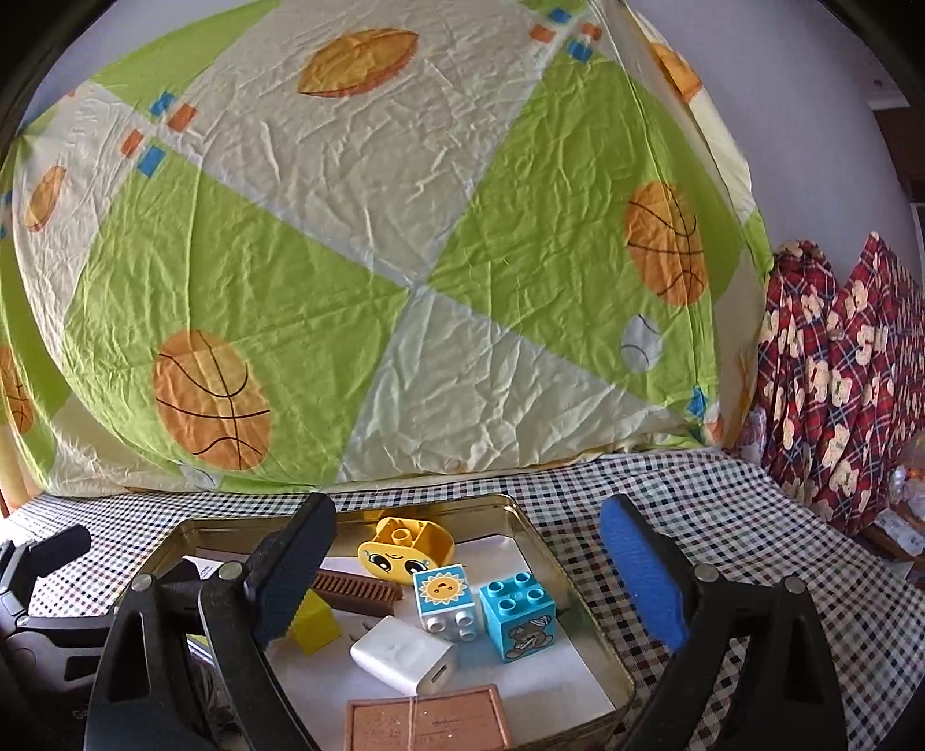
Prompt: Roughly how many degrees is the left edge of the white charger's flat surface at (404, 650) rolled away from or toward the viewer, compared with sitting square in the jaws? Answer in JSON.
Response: {"direction": "away", "degrees": 6}

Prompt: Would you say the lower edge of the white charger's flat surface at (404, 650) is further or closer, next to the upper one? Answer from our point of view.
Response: Closer

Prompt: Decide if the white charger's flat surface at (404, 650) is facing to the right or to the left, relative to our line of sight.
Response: Left

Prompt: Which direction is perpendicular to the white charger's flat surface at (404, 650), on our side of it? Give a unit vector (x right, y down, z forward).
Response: [-0.11, -0.98, -0.15]

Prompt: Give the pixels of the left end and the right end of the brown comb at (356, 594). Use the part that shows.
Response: (312, 581) and (400, 605)

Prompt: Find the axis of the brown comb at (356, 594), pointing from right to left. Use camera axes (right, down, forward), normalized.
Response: [-0.98, -0.02, 0.22]

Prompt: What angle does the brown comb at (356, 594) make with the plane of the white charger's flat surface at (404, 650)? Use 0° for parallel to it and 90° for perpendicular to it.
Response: 5 degrees

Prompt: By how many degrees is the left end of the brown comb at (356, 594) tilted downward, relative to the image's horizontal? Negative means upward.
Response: -15

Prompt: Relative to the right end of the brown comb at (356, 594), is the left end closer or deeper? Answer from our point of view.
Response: Deeper

